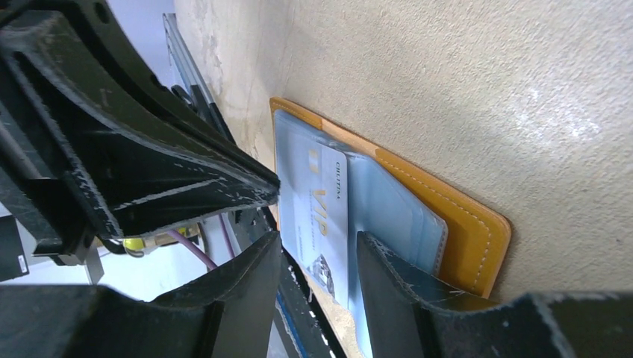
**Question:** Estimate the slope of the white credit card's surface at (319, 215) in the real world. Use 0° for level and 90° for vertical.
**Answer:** 3°.

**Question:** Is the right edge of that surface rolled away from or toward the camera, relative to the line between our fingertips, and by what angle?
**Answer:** Toward by 58°.

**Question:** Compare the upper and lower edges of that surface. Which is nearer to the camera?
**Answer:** Upper.

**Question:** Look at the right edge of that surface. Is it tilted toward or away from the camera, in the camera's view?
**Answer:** Toward.

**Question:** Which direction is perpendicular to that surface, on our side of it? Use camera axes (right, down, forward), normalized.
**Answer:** x=-0.85, y=0.23, z=-0.47

